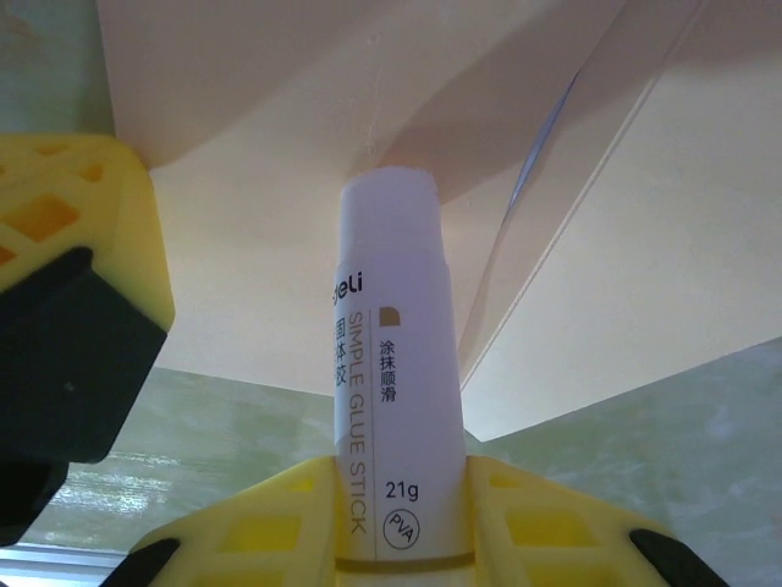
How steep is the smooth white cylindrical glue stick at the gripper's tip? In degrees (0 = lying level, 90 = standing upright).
64°
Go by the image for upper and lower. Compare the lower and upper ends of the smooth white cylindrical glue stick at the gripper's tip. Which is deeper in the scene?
Upper
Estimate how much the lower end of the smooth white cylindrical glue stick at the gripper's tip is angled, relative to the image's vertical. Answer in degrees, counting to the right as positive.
5
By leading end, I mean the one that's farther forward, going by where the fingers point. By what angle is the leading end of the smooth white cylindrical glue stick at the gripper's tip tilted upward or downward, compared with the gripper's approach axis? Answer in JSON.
{"direction": "up", "degrees": 45}
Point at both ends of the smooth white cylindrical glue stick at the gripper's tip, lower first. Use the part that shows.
<411, 560> and <378, 169>
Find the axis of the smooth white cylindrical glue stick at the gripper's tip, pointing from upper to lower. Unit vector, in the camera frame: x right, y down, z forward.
(0.08, 0.93, -0.36)
